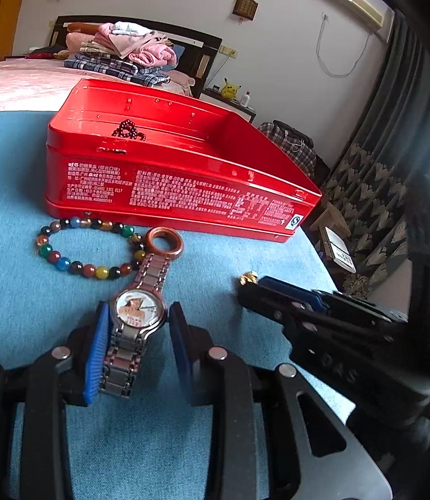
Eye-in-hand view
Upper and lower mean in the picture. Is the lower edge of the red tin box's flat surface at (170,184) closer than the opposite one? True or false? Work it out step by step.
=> Normal (right, down, forward): [0.30, 0.76, -0.58]
Result: false
